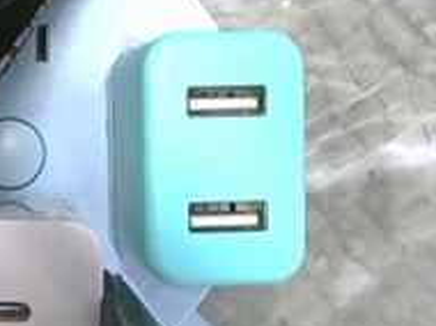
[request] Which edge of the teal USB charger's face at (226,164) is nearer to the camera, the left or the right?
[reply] Left
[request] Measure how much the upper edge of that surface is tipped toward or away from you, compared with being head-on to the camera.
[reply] Away by 1°
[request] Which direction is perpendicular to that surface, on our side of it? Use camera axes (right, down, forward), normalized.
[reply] (0.17, -0.02, -0.99)
